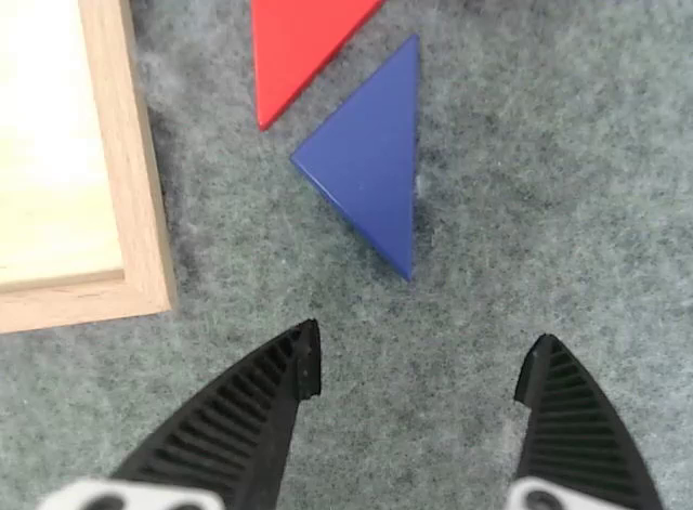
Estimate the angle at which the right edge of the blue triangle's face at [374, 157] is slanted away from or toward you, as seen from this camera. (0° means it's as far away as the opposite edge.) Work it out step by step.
Normal (right, down, forward): [0.08, 0.09, -0.99]
Result: away from me by 8°

